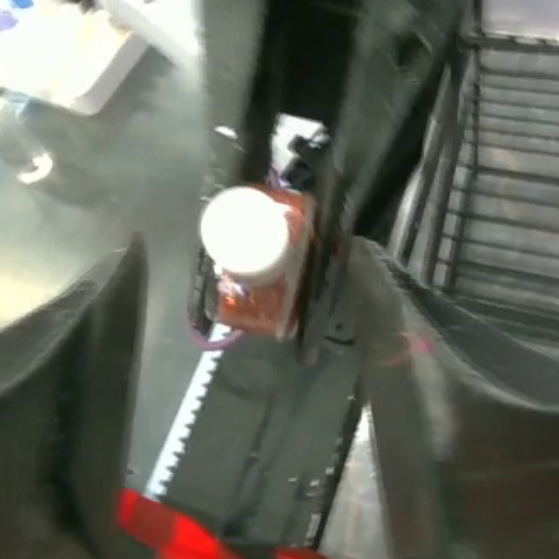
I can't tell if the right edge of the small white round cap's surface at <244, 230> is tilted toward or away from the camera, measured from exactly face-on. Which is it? toward
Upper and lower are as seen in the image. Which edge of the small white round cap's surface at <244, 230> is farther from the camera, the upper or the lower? upper
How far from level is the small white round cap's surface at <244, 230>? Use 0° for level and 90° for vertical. 9 degrees
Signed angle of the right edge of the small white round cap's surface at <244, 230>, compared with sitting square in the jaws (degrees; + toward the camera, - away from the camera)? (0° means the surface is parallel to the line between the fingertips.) 14
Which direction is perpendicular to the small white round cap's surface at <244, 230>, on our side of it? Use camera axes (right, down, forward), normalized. [-0.21, -0.27, -0.94]
